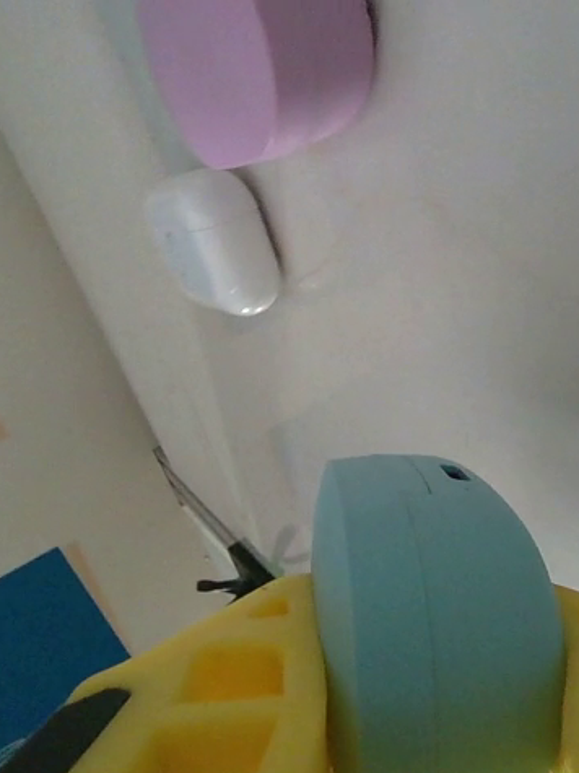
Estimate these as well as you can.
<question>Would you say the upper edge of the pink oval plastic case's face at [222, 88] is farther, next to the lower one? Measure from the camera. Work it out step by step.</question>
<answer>Normal (right, down, forward): x=-0.80, y=0.50, z=-0.32
Result: No</answer>
